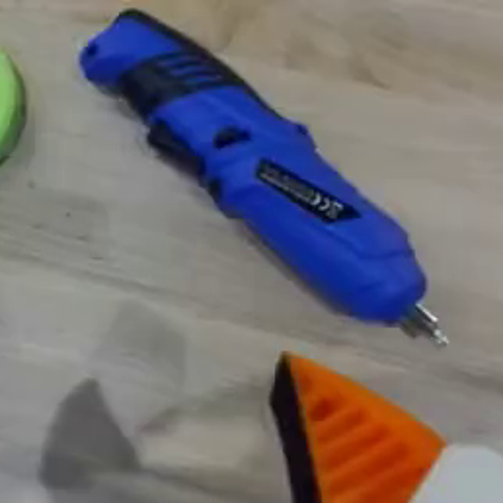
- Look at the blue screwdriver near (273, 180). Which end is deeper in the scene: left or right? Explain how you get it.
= Ends: left (106, 20); right (444, 344)
Axis, right to left (right, down, forward): x=-0.69, y=-0.71, z=0.13
Result: left
